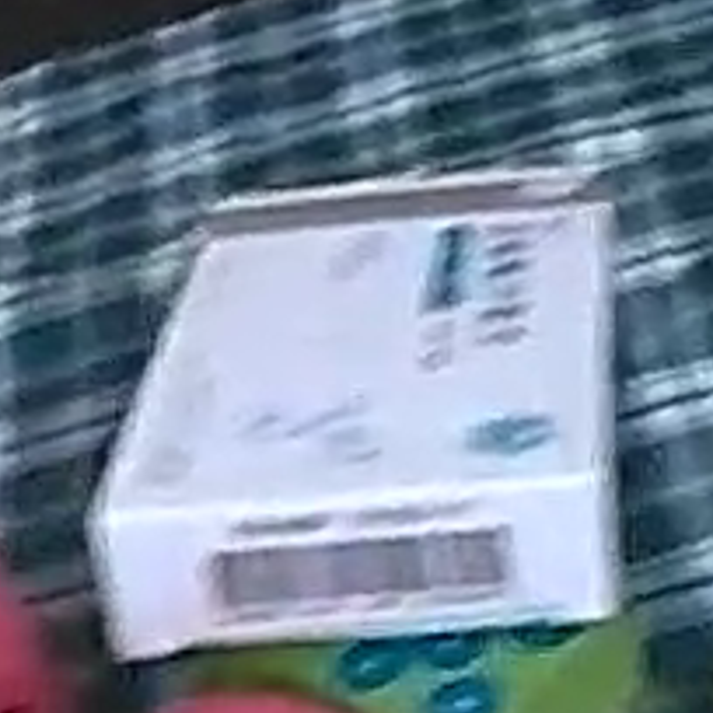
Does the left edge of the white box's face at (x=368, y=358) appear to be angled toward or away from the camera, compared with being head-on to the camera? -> Away from the camera.
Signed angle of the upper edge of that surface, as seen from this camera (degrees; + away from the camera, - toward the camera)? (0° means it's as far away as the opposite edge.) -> 64
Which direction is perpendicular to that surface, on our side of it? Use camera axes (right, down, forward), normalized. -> (-0.14, -0.89, -0.44)
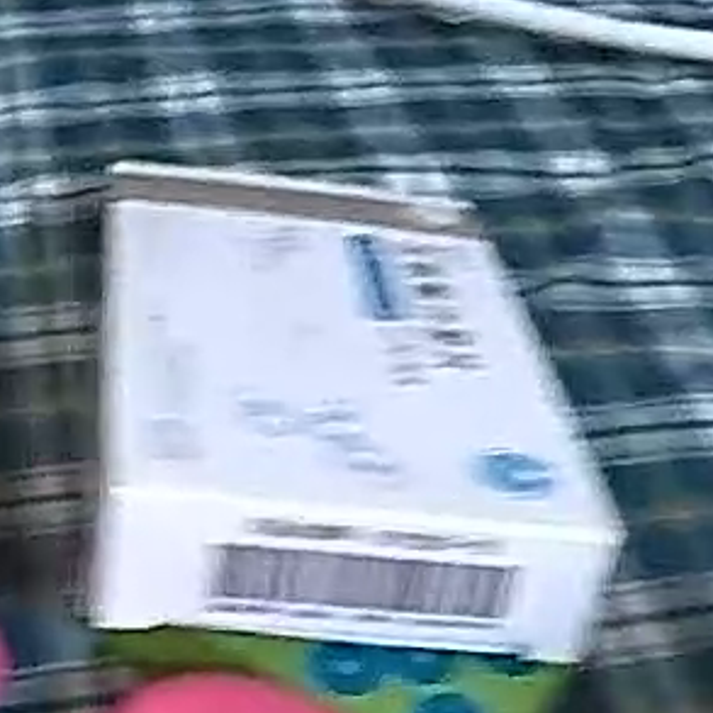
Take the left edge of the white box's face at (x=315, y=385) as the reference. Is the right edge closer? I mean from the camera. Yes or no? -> No.
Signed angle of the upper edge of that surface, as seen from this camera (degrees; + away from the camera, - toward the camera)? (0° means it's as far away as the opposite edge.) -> 59
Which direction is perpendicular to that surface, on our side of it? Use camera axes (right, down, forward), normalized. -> (0.19, -0.86, -0.48)
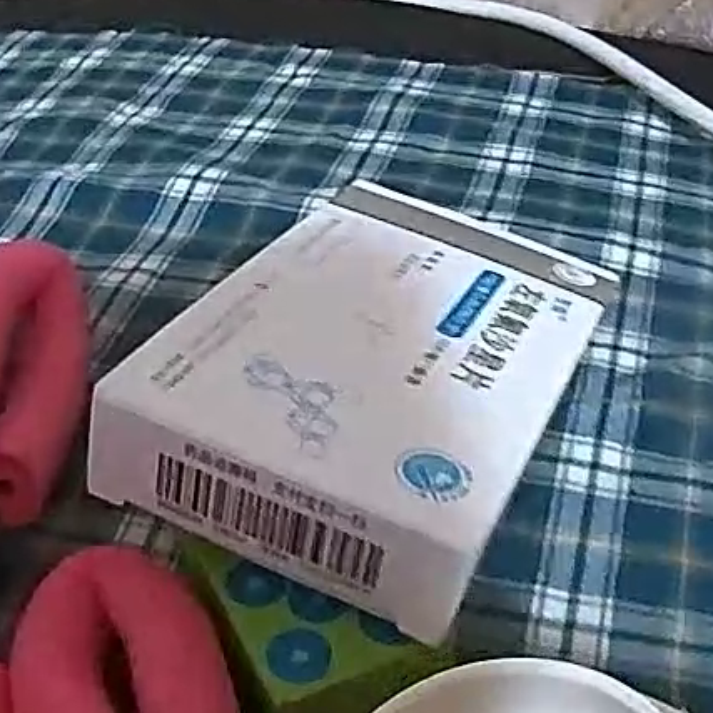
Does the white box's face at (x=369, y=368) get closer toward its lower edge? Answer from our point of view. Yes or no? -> Yes.
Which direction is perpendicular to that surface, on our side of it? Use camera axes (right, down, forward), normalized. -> (0.17, -0.82, -0.55)
